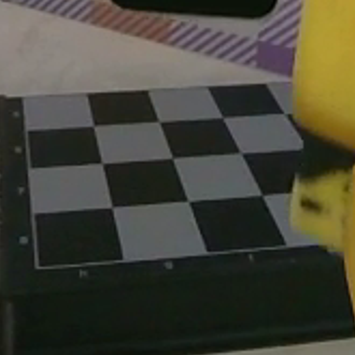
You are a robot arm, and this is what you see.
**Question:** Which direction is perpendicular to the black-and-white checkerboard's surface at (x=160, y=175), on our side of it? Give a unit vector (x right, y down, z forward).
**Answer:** (0.05, -0.83, -0.55)

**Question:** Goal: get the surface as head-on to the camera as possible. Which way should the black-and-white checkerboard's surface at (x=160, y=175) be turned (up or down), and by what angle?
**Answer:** turn it down by 56°

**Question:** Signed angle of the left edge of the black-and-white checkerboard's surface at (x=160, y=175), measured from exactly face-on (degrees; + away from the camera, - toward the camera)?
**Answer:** -4

